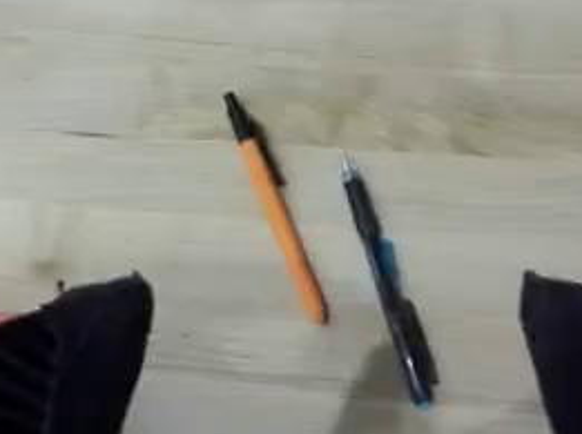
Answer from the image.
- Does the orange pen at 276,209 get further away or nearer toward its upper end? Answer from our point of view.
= further away
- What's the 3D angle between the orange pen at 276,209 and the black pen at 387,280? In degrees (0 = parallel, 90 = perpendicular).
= 3 degrees
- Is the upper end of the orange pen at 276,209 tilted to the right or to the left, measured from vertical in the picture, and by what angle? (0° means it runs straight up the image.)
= 21 degrees left
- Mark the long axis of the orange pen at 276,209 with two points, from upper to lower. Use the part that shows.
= 230,91 and 321,324
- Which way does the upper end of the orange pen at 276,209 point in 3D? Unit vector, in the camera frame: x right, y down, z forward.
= [-0.35, -0.89, 0.30]
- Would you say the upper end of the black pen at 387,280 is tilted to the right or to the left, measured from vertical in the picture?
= left
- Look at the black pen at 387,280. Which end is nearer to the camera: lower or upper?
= lower
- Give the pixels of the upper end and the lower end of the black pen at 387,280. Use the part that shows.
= 343,157 and 432,406
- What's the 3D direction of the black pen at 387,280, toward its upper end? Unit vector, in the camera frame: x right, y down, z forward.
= [-0.30, -0.90, 0.32]
